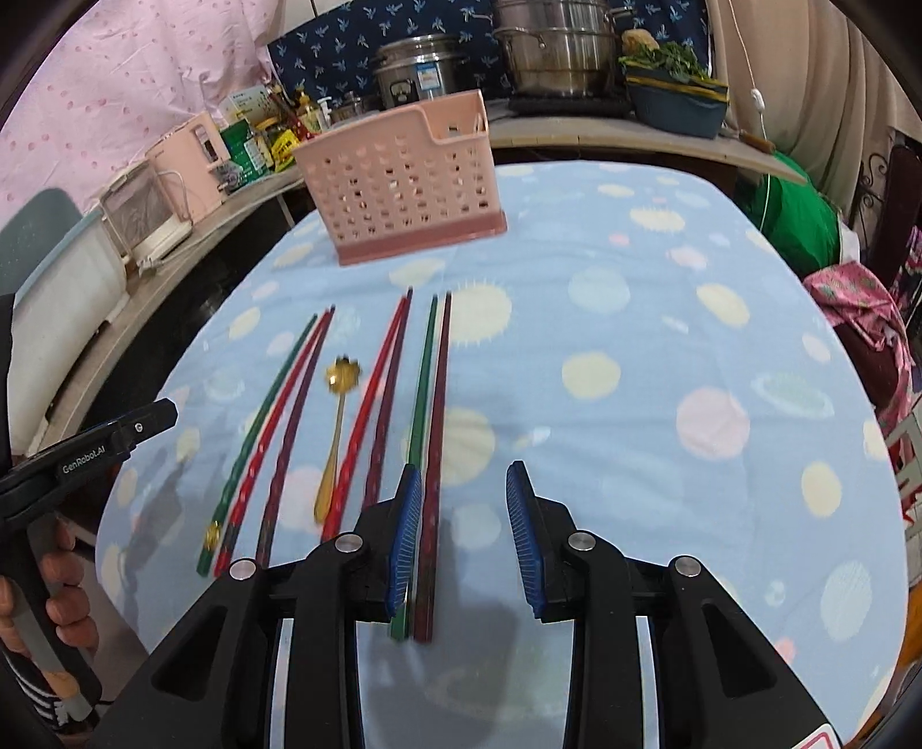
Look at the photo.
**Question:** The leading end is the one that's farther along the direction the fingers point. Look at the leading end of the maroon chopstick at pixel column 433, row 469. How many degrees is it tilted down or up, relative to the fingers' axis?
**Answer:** Up by 37°.

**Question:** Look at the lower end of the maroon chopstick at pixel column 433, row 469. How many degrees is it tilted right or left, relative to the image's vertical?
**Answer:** Left by 4°.

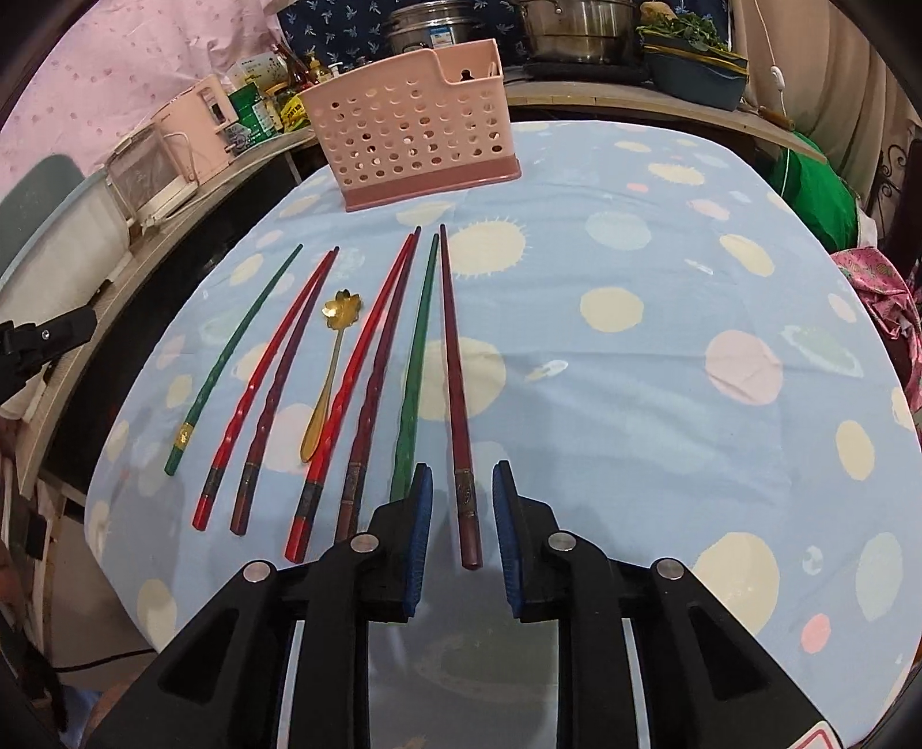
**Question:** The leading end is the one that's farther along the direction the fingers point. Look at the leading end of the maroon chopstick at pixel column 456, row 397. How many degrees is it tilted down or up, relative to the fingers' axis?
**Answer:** Up by 40°.

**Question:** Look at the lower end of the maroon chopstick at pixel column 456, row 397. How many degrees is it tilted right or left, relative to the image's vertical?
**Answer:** Right by 5°.

